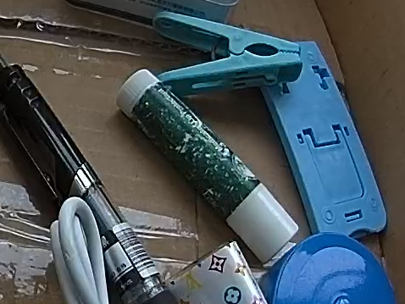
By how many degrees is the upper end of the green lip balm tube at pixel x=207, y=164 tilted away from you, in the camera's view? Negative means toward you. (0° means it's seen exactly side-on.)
10
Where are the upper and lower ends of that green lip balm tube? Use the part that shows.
x=126, y=80 and x=282, y=253
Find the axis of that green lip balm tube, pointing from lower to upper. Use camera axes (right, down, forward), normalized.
[-0.69, -0.70, 0.18]
